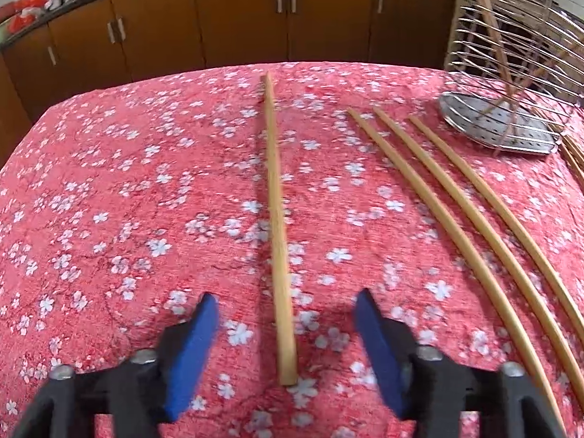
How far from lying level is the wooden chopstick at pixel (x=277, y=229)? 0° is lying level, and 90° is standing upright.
0 deg
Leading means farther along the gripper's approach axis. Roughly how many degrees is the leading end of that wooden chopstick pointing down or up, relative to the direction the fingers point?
36 deg up
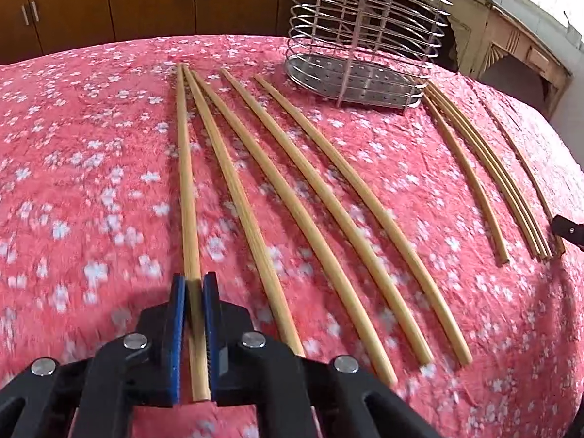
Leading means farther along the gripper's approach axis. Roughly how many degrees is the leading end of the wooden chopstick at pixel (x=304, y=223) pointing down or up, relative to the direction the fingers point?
36 deg up
